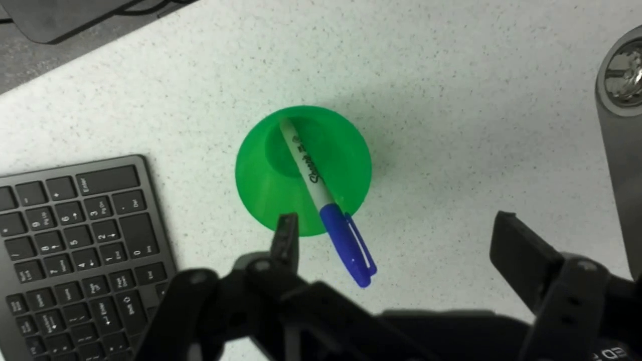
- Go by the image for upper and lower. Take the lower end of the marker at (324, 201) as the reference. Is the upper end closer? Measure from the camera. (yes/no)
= No.
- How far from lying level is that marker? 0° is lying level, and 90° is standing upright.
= 56°.
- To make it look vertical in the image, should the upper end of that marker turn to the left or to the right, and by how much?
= Turn it to the right by 28°.
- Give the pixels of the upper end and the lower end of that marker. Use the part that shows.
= (281, 120) and (369, 284)
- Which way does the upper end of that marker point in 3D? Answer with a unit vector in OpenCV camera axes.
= [-0.38, -0.69, 0.61]
